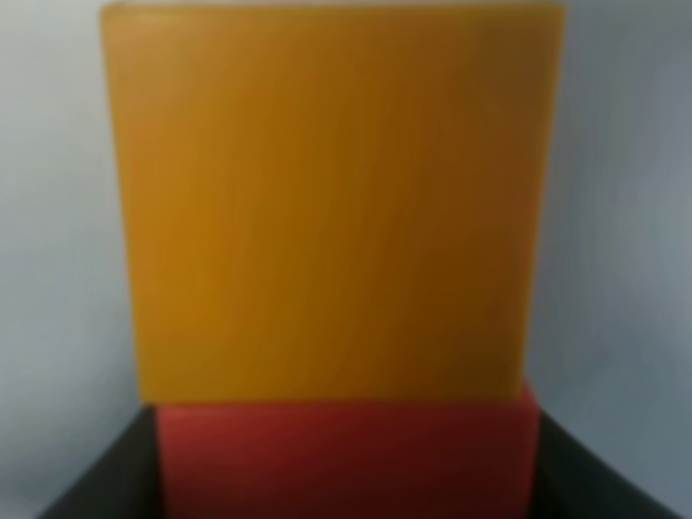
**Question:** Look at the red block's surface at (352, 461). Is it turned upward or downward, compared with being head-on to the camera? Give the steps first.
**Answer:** Normal (right, down, forward): x=0.05, y=0.47, z=-0.88
Result: Downward.

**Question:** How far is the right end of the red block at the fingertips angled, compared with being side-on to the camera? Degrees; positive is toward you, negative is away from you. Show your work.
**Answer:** Ends: right (543, 462); left (155, 459)
Axis, left to right (right, down, forward): x=1.00, y=0.00, z=0.06
Result: -3

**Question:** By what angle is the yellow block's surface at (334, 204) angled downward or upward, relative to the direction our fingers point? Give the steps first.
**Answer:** Normal (right, down, forward): x=0.04, y=0.44, z=-0.90
Fingers: x=-0.09, y=-0.43, z=0.90
Result: Downward by 1°.

